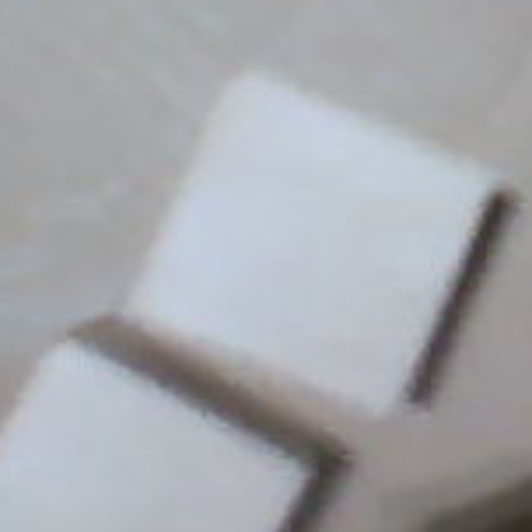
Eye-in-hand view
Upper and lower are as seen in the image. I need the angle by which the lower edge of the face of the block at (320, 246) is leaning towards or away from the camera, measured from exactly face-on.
away from the camera by 2°

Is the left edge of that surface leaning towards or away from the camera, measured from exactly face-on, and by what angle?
away from the camera by 4°

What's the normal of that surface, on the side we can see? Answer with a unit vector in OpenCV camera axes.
(-0.10, 0.05, -0.99)

